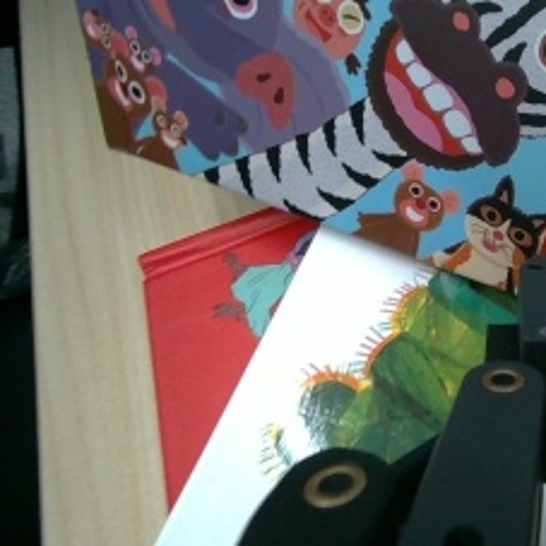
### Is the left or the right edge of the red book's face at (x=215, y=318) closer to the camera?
right

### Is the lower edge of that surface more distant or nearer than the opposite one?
nearer

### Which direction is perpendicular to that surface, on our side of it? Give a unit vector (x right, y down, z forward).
x=-0.38, y=-0.50, z=-0.78

